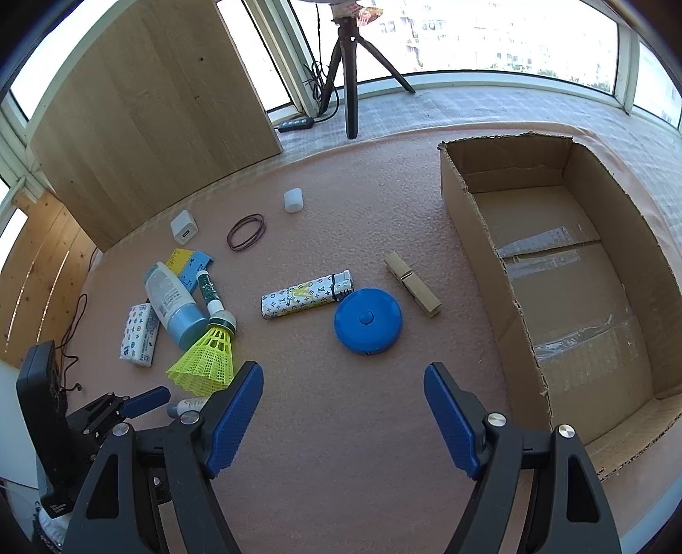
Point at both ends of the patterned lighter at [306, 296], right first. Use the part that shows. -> [353, 282] and [260, 310]
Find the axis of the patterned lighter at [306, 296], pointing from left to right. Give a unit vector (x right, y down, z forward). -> (0.95, -0.29, -0.13)
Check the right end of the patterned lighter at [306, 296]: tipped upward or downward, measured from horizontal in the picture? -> Up.
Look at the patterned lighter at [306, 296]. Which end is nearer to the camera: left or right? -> Right.
